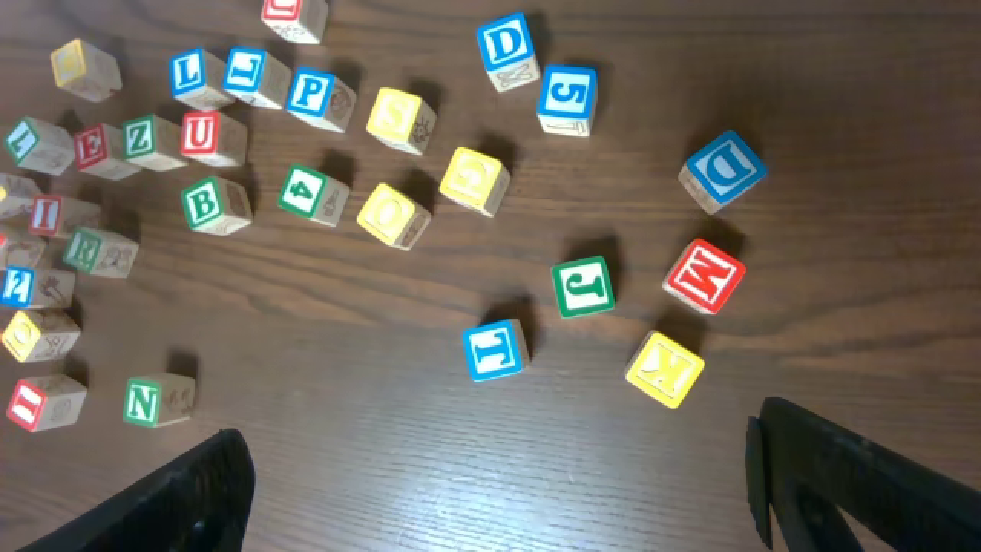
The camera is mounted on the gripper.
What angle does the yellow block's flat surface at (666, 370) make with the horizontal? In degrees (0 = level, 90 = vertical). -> 1 deg
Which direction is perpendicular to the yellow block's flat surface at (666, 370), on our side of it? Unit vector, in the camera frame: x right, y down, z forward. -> x=-0.24, y=-0.08, z=-0.97
